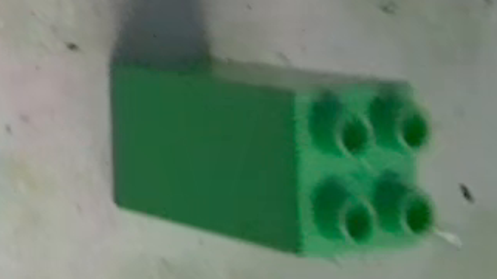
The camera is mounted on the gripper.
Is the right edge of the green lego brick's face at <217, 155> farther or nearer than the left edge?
Nearer.

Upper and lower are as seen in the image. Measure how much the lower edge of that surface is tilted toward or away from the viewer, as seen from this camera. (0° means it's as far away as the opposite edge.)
Away from the viewer by 4 degrees.

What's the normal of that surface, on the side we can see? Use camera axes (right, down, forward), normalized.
x=-0.52, y=0.05, z=-0.85

